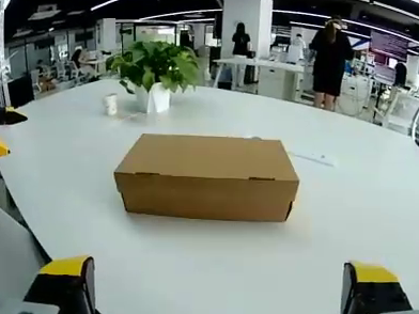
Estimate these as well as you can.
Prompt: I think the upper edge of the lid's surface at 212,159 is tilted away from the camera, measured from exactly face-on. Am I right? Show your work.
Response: Normal (right, down, forward): x=0.01, y=-0.87, z=-0.49
Result: yes

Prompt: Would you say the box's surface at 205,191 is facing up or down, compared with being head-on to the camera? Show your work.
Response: Normal (right, down, forward): x=-0.07, y=0.50, z=-0.86
Result: down

